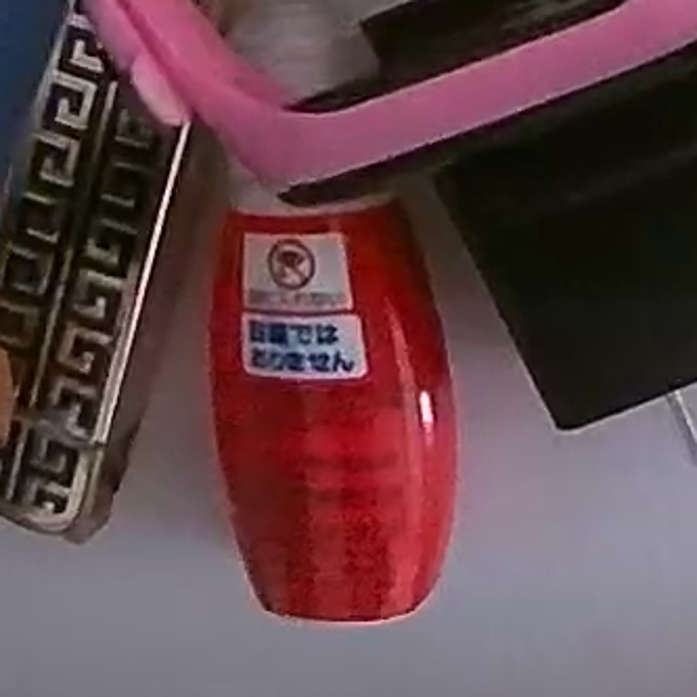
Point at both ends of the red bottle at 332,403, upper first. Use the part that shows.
309,179 and 358,623
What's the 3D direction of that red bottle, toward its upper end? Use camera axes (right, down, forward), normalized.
(-0.09, -0.96, -0.26)
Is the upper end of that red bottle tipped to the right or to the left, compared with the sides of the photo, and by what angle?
To the left by 6°
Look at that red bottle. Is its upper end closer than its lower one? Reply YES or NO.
YES
